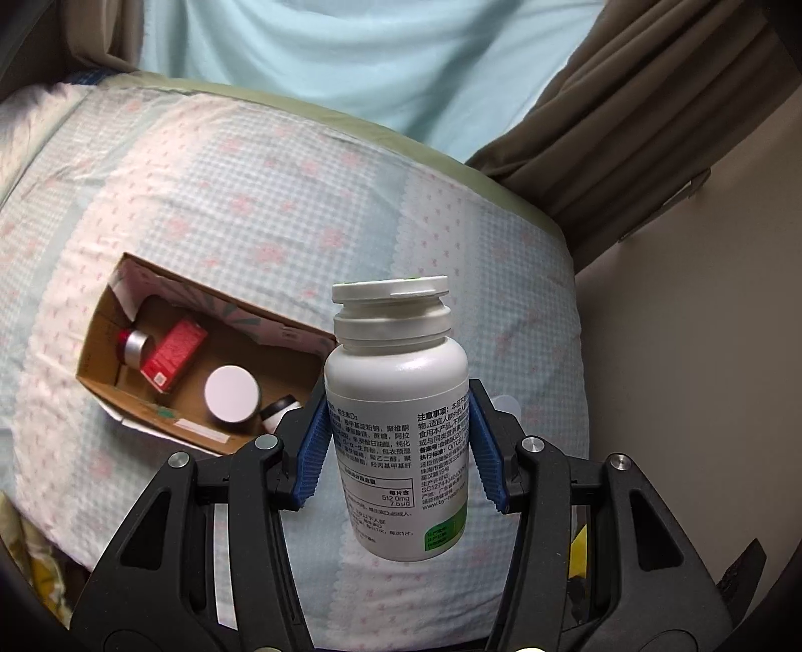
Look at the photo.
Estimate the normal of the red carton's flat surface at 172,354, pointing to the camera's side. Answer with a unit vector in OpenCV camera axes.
x=0.47, y=-0.24, z=-0.85
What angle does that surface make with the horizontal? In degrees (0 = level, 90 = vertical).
6°
